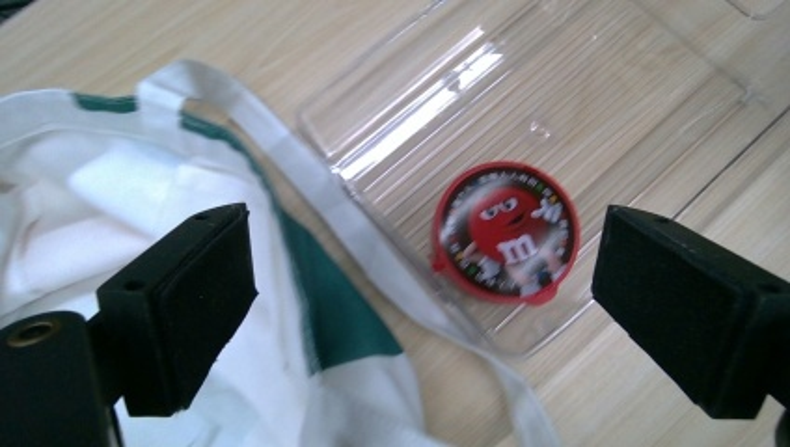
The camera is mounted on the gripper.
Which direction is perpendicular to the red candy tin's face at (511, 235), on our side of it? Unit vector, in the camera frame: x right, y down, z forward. x=-0.06, y=-0.26, z=-0.97
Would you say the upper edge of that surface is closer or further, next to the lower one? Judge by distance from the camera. further
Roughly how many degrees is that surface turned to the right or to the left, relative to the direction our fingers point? 4° left
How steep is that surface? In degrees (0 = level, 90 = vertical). 3°
